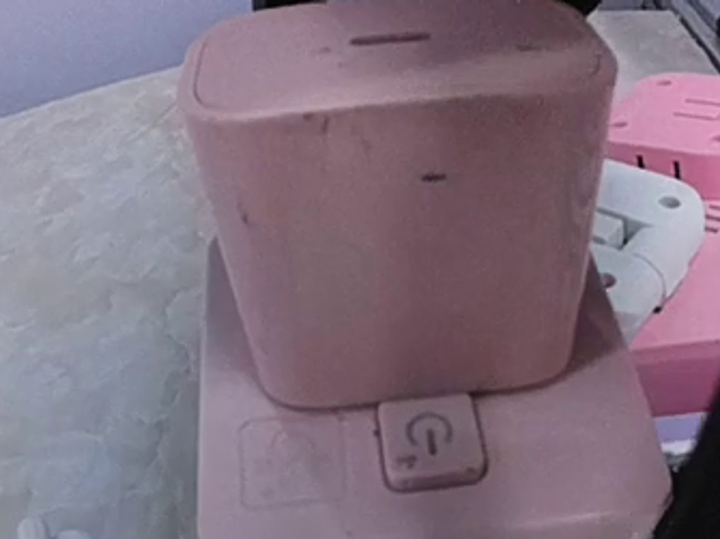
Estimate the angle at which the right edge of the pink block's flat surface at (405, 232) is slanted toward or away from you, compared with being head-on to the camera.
Away by 5 degrees.
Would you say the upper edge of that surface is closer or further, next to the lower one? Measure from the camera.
Closer.
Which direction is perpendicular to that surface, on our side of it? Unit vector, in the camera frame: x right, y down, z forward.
x=0.03, y=0.57, z=-0.82
